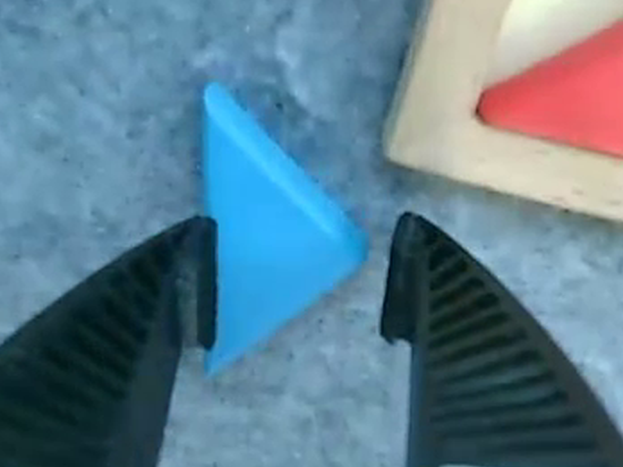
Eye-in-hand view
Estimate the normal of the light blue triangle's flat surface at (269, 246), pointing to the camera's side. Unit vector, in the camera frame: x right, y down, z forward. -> x=-0.11, y=0.50, z=-0.86
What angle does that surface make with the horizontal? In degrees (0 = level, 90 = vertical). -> 6 degrees
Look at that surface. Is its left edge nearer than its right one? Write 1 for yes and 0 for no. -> 0
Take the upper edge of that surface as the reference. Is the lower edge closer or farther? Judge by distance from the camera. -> farther
